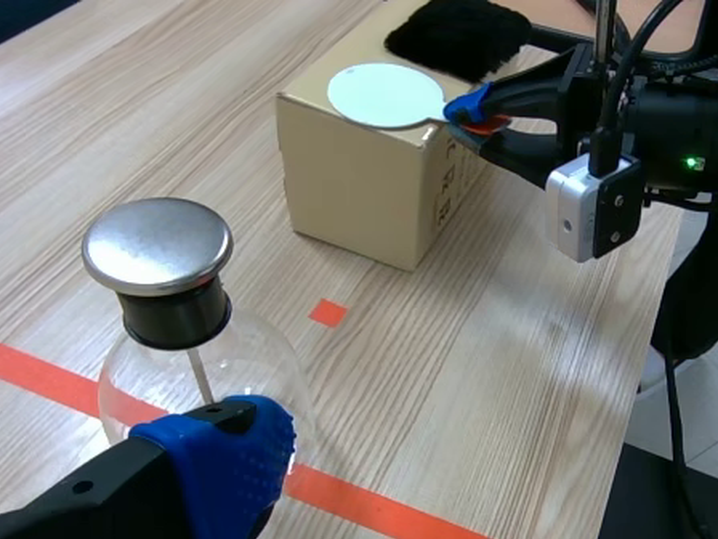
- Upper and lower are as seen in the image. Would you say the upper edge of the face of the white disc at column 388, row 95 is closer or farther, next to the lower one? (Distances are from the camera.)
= Farther
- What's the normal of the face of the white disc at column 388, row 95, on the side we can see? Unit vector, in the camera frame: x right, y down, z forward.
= x=-0.02, y=-0.69, z=-0.73
